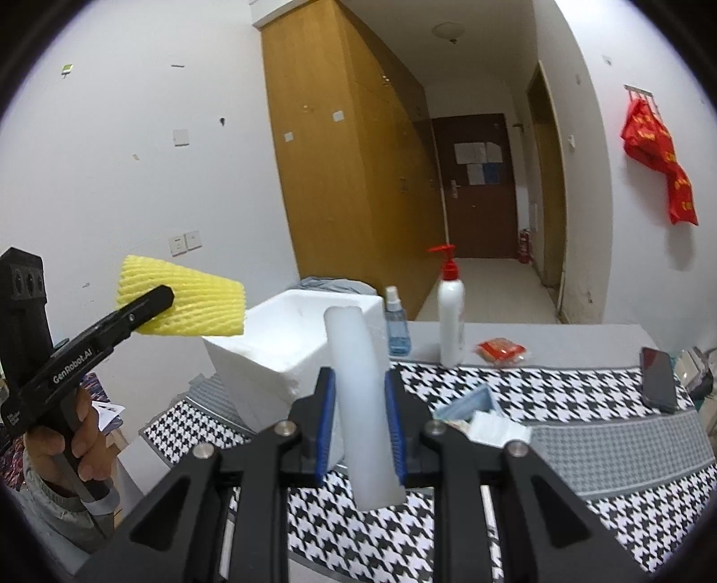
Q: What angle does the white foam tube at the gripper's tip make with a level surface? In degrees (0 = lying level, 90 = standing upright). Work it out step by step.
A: Ends: upper (345, 304); lower (379, 509)
Axis, lower to upper (right, down, forward): [-0.15, -0.81, 0.56]
Up: [-0.17, -0.93, -0.33]
Result: 37°.
